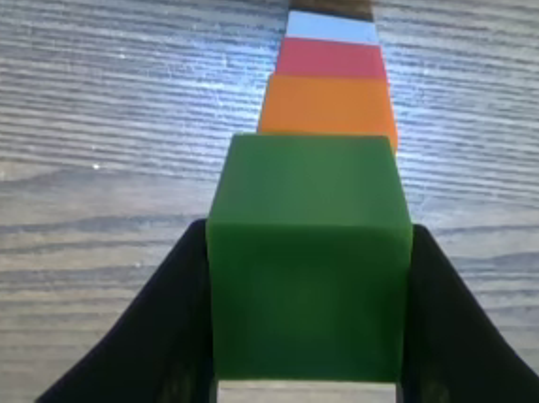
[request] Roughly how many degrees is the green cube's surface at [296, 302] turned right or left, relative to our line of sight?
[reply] 0 degrees
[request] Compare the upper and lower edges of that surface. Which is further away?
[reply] lower
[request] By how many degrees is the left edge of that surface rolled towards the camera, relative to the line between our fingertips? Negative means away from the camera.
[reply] 1
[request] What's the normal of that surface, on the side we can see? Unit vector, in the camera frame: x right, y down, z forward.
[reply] (-0.04, 0.42, -0.91)
